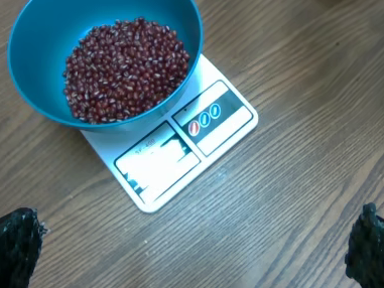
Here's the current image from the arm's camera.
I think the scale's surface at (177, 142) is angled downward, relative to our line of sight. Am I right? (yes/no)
no
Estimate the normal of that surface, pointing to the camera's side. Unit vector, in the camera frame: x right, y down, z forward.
x=0.03, y=-0.22, z=-0.98
